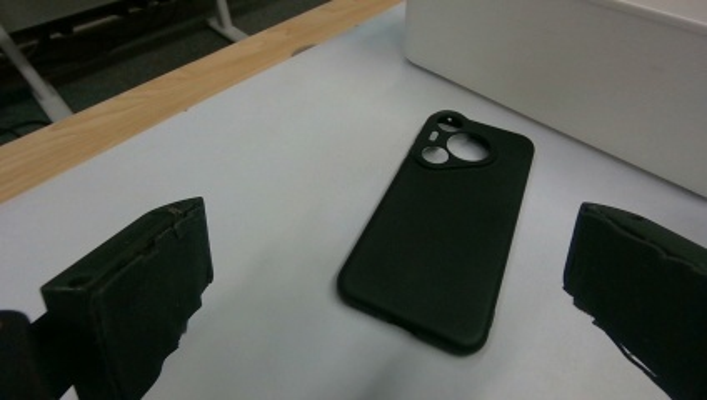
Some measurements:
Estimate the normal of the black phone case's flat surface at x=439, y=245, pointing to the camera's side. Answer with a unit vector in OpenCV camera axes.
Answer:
x=0.01, y=-0.63, z=-0.78
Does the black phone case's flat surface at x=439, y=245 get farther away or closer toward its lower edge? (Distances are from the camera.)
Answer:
closer
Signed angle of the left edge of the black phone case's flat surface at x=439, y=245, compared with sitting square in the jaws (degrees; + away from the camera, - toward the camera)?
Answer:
-1
